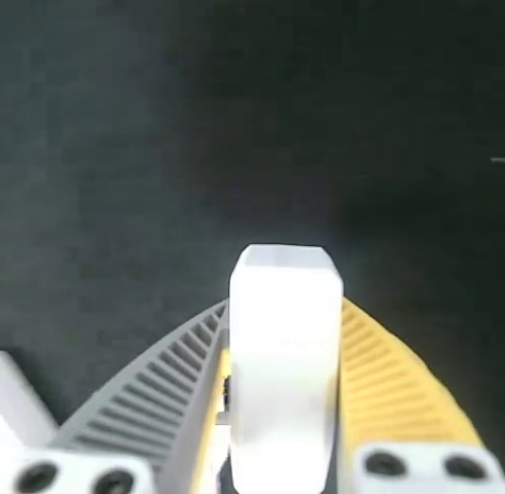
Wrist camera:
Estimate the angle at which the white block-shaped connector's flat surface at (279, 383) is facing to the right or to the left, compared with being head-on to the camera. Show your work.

Normal (right, down, forward): (-0.05, 0.13, -0.99)
Result: 0 deg.

